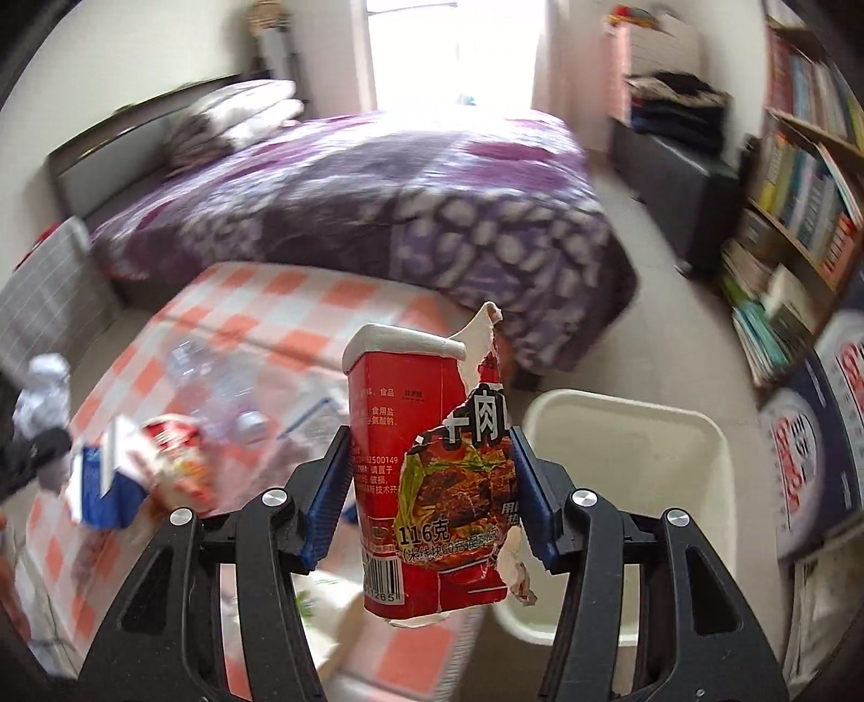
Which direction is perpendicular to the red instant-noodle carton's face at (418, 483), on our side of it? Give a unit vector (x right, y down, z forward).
(0.14, -0.27, -0.95)
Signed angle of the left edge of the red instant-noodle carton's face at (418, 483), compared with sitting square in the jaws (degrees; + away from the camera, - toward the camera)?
-8
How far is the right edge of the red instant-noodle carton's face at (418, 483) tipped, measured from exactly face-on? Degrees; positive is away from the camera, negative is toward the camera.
6
